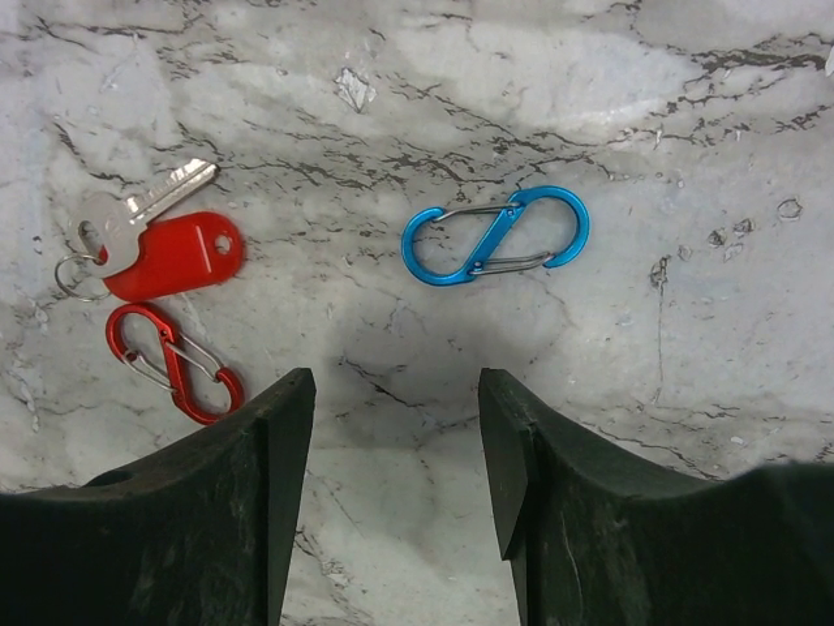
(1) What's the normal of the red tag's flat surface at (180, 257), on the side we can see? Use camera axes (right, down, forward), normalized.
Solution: [-0.09, 0.20, -0.97]
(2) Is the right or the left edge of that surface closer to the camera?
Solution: right
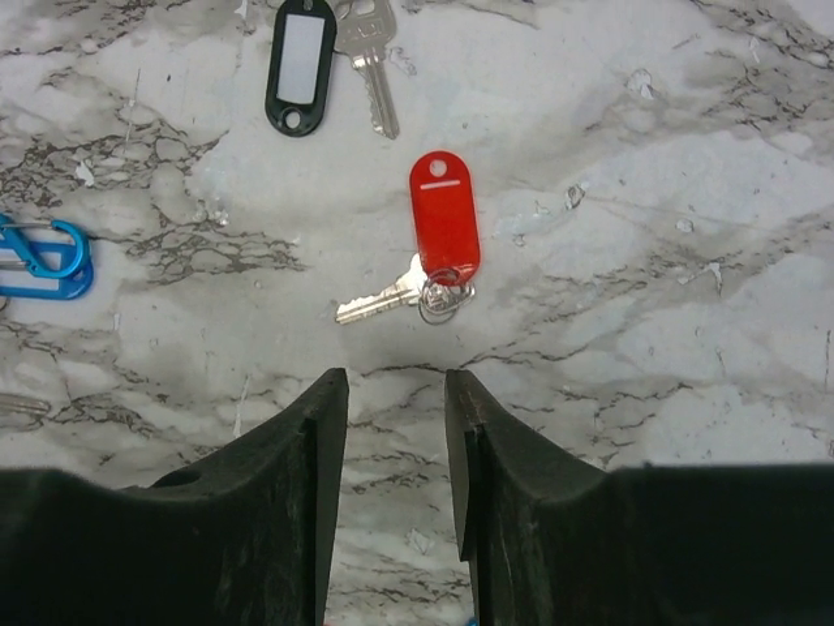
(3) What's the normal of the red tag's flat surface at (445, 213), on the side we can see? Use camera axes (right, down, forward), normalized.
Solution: [-0.07, 0.06, -1.00]
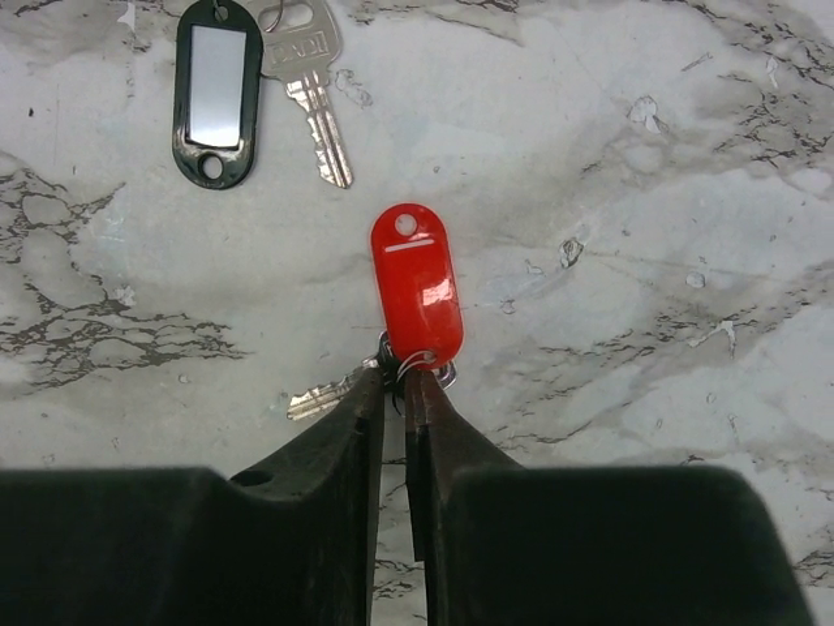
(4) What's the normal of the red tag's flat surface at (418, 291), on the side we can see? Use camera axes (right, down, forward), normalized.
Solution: [0.04, 0.11, -0.99]
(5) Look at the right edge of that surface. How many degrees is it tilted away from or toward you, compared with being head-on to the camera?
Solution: away by 3°
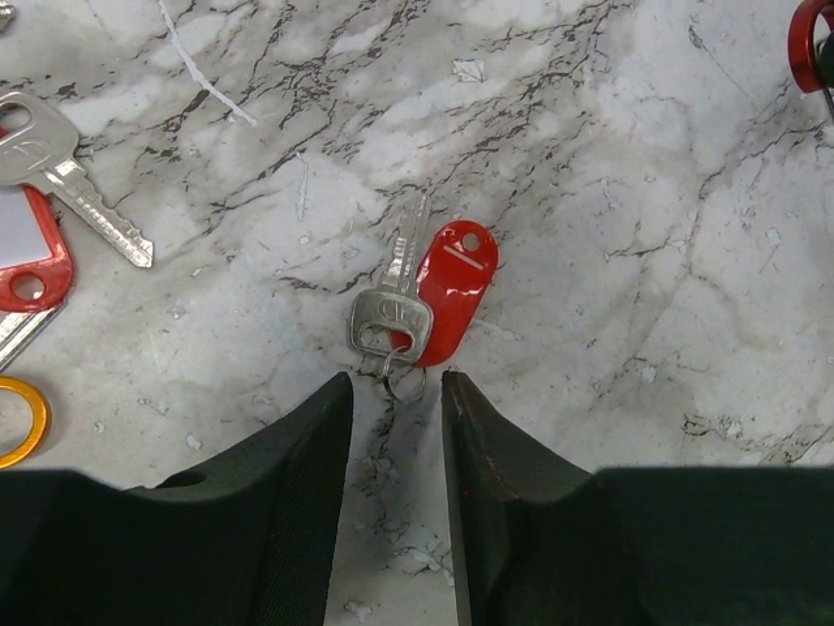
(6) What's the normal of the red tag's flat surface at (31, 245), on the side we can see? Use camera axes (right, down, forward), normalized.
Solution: [0.30, -0.08, -0.95]
